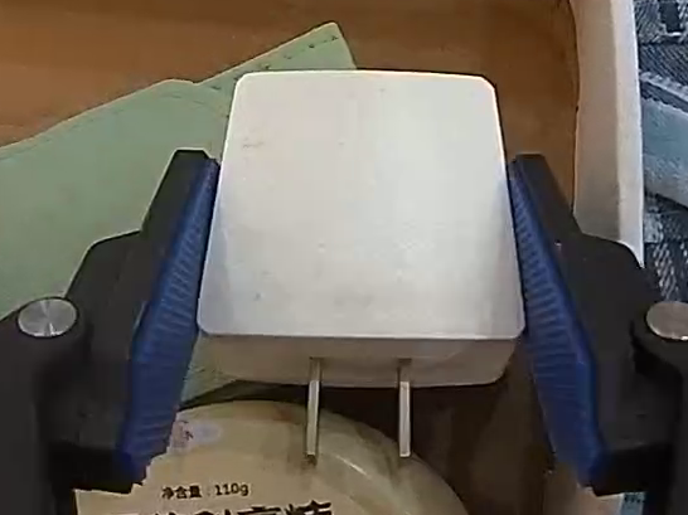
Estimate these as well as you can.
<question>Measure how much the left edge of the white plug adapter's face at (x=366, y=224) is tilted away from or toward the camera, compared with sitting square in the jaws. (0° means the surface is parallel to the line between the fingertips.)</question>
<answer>0°</answer>
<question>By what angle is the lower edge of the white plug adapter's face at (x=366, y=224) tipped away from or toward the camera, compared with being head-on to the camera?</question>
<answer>Toward by 18°</answer>
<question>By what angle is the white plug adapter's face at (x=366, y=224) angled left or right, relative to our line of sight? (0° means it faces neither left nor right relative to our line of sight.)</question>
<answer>Right by 1°</answer>
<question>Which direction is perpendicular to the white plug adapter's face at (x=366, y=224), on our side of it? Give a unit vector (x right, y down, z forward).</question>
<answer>x=0.00, y=-0.27, z=-0.96</answer>
